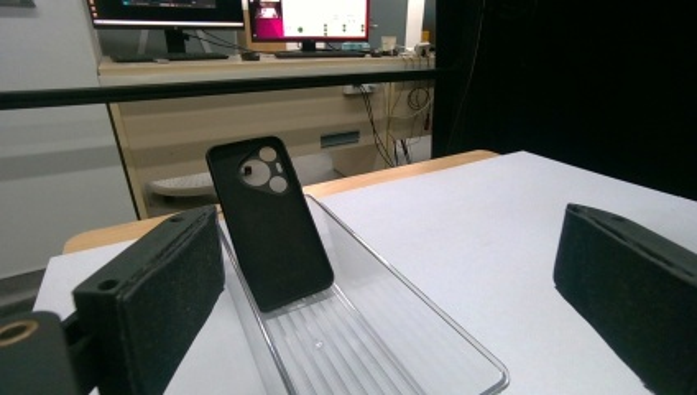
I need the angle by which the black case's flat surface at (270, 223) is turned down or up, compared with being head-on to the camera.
18° up
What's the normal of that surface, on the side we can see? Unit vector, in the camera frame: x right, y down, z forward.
(0.31, -0.38, -0.87)
